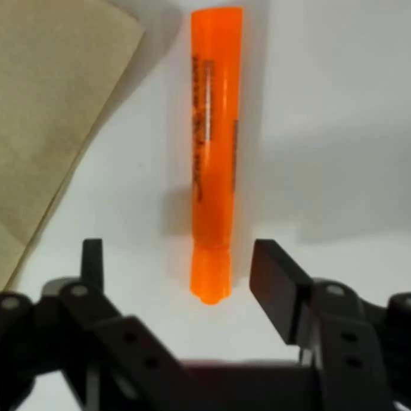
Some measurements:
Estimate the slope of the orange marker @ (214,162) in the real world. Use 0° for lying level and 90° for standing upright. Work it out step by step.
Ends: upper (219,7); lower (210,304)
Axis, lower to upper (right, down, forward): [0.02, -0.94, -0.35]
Up: [0.17, 0.31, -0.93]
Result: 2°
